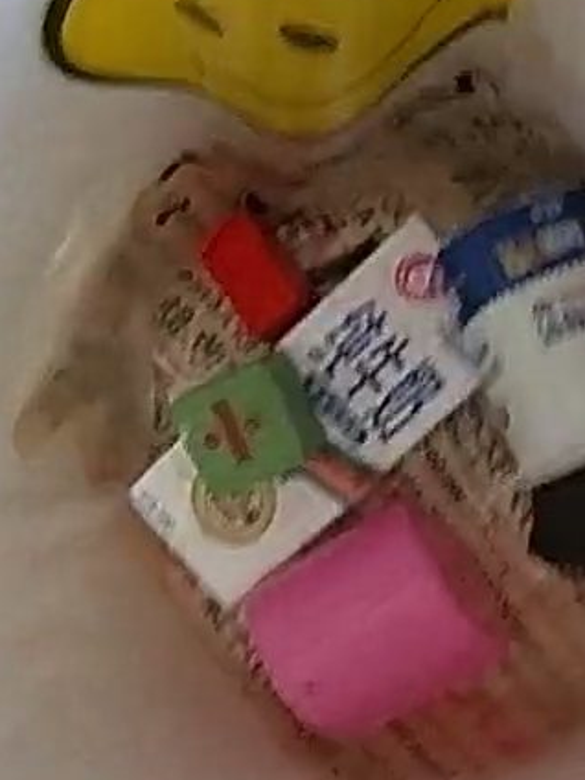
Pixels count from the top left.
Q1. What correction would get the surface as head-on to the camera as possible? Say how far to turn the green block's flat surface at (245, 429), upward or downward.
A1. turn it up by 13 degrees

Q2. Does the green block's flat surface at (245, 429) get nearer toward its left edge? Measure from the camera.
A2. nope

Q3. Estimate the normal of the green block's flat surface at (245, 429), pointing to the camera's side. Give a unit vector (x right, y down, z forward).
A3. x=-0.33, y=0.17, z=-0.93

